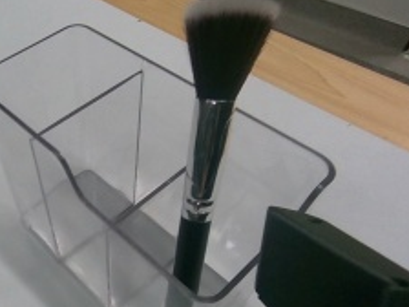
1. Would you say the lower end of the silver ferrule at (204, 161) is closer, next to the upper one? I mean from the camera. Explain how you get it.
Ends: lower (193, 220); upper (215, 99)
Axis, upper to lower (right, down, forward): x=-0.14, y=0.94, z=0.32
Result: Nope.
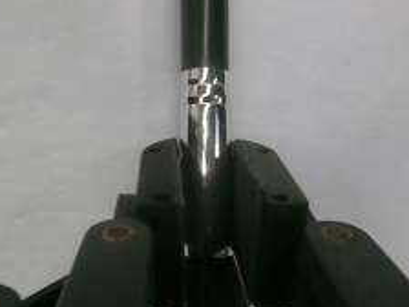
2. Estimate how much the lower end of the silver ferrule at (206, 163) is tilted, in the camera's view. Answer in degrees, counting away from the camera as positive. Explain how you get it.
Ends: lower (213, 254); upper (199, 68)
Axis, upper to lower (right, down, forward): x=0.07, y=0.99, z=-0.10
Result: -4
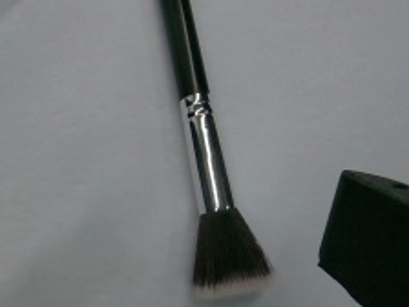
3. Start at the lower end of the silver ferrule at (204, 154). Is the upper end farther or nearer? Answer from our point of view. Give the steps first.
Ends: upper (191, 94); lower (217, 211)
Axis, lower to upper (right, down, forward): x=-0.21, y=-0.92, z=0.33
Result: Farther.
